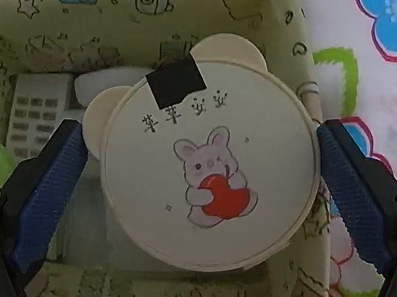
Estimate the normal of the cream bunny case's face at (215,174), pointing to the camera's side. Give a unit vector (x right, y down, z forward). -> [-0.02, -0.05, -1.00]
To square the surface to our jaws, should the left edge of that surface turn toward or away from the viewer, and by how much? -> Turn it toward the viewer by 1°.
